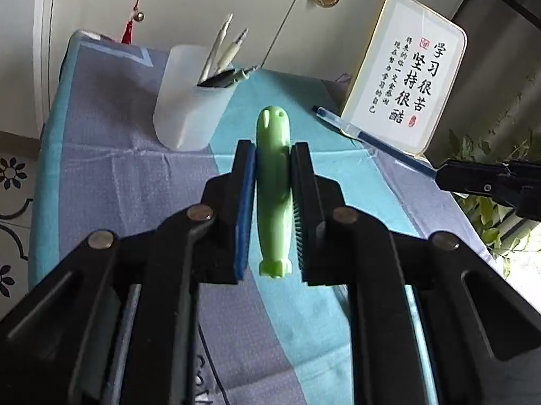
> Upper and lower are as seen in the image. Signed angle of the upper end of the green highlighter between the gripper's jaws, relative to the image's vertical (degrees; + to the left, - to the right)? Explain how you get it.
Ends: upper column 271, row 106; lower column 276, row 277
Result: 2
